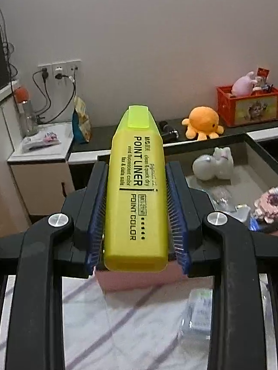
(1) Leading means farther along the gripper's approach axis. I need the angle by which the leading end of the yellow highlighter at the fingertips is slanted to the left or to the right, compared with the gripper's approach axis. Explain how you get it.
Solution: Ends: upper column 139, row 105; lower column 134, row 271
Axis, lower to upper (right, down, forward): (0.01, -0.78, 0.63)
Fingers: (-0.03, -0.55, 0.83)
Result: 2 deg to the right
